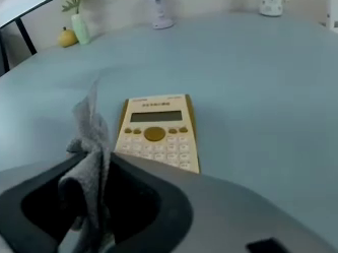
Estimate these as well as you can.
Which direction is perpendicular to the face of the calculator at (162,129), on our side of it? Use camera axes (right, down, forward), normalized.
(-0.04, -0.64, -0.77)
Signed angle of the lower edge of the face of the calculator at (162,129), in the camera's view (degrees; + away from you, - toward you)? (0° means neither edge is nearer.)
-39
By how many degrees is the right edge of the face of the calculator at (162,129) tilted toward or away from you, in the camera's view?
toward by 5 degrees
